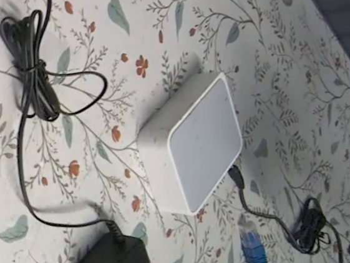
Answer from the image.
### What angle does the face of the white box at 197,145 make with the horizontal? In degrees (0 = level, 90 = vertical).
0 deg

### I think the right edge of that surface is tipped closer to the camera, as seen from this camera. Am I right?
nope

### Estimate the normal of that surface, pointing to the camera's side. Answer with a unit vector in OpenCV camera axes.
x=0.90, y=-0.01, z=-0.43

